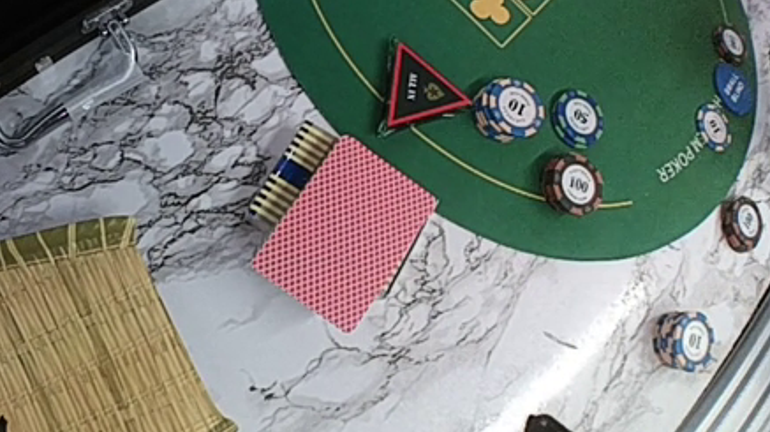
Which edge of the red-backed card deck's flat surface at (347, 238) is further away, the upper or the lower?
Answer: Upper.
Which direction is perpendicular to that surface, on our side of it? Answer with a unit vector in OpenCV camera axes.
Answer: x=0.25, y=-0.21, z=-0.94
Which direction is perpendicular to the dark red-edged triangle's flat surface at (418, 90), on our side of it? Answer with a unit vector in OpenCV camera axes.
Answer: x=0.27, y=-0.22, z=-0.94
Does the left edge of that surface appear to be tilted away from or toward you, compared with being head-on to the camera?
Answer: Toward.
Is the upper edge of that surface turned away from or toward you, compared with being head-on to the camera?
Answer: Away.
